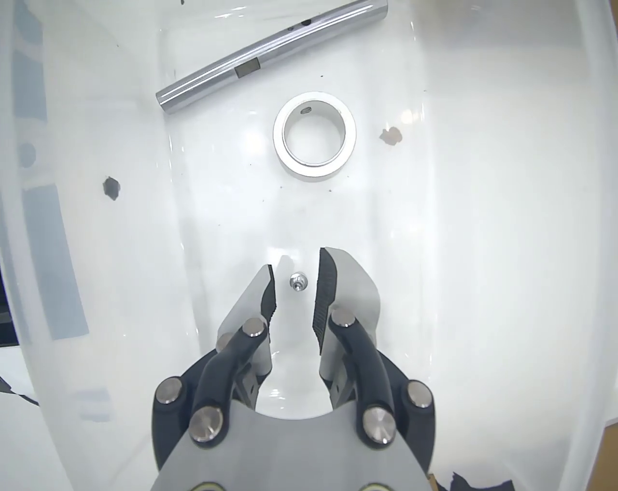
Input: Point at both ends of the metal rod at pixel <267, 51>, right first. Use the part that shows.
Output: <387, 2> and <159, 104>
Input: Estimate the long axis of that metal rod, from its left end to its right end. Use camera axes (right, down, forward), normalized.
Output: [0.91, -0.40, -0.03]
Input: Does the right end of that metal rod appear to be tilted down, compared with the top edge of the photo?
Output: no
